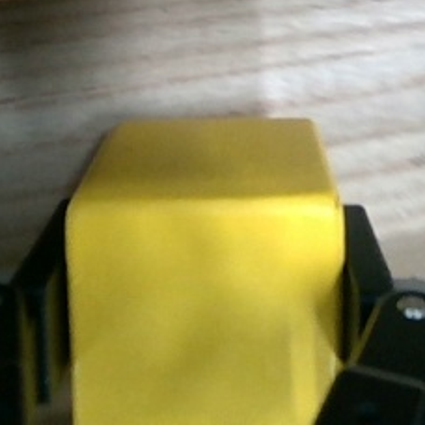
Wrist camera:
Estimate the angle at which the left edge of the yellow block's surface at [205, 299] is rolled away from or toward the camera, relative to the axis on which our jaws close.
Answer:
2° toward.
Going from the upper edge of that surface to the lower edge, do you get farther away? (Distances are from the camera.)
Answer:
Yes.
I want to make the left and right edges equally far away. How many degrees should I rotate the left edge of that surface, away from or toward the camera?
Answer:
Turn it 2° toward the camera.
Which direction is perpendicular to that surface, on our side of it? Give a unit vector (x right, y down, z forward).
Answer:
x=-0.02, y=0.38, z=-0.93
